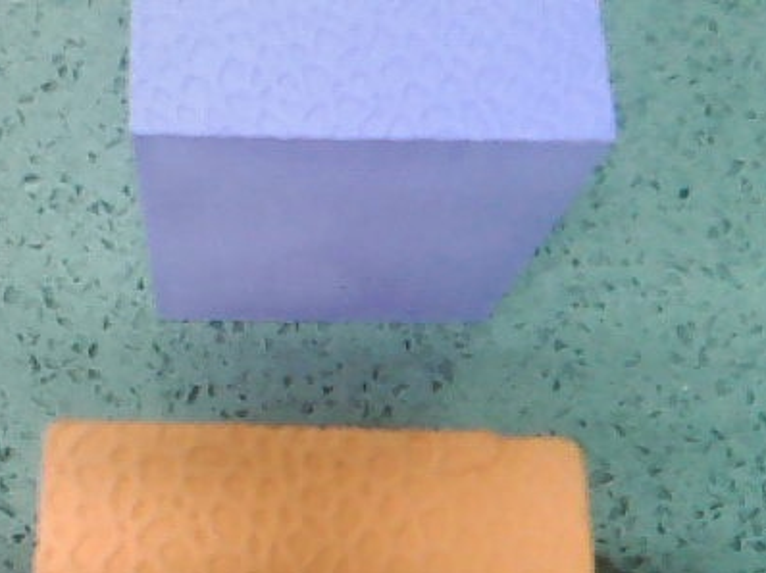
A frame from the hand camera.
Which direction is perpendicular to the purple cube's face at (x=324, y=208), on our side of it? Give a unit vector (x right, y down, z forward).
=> x=0.05, y=0.91, z=-0.41
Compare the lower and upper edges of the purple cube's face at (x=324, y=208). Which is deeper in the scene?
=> Lower
